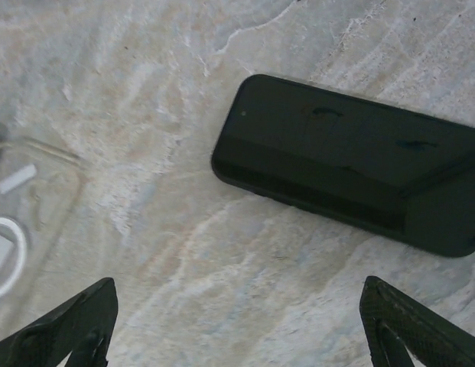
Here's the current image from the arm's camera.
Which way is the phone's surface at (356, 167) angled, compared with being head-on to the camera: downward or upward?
Up.
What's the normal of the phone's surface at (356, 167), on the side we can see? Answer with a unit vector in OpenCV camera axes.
[-0.15, -0.22, -0.96]
